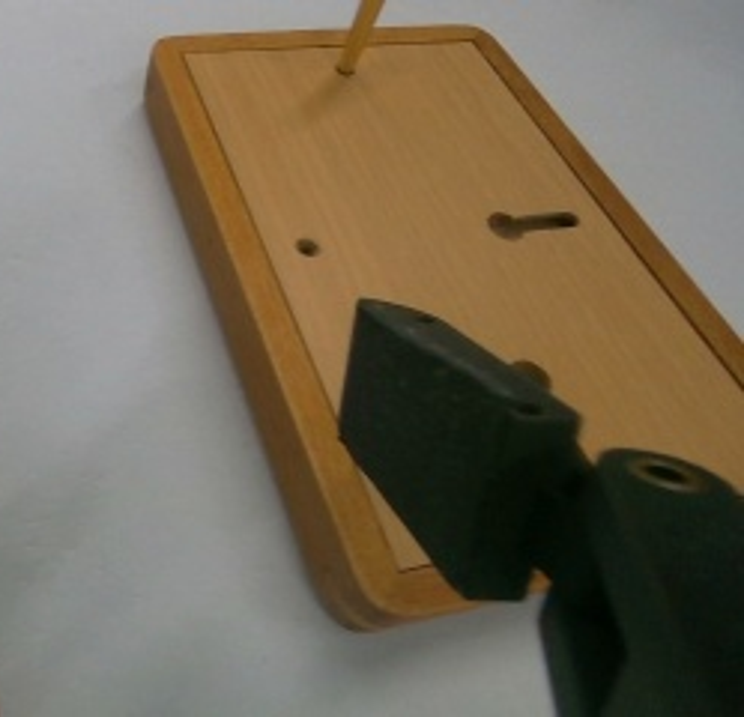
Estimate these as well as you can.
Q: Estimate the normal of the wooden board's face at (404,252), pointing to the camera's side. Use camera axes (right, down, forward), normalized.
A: x=0.41, y=-0.50, z=-0.76
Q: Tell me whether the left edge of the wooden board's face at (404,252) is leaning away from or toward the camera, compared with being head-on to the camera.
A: Toward the camera
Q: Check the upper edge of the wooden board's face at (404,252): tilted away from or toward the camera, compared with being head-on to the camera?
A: Away from the camera
